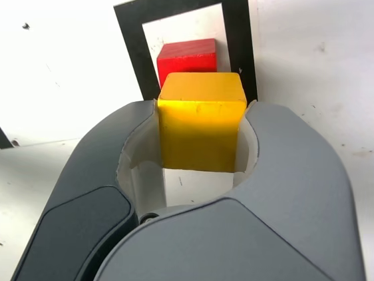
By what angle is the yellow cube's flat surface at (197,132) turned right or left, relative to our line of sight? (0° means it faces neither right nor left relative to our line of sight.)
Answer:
Left by 6 deg.
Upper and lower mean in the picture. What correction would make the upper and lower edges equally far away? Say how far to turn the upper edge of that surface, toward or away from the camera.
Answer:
Turn it away from the camera by 25 deg.
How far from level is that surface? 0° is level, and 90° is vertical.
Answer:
8 deg.
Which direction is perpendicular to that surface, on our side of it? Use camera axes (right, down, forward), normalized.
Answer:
[-0.13, 0.44, -0.89]
